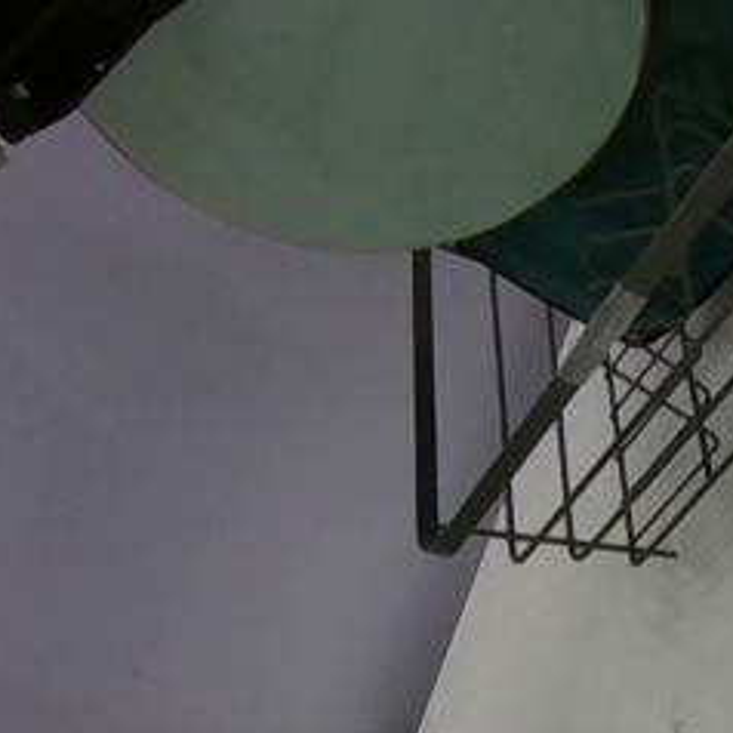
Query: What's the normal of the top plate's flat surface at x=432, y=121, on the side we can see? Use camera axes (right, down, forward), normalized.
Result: x=-0.12, y=0.49, z=-0.86
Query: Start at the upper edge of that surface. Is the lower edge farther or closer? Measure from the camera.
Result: farther
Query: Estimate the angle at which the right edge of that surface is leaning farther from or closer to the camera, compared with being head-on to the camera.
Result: closer to the camera by 6 degrees
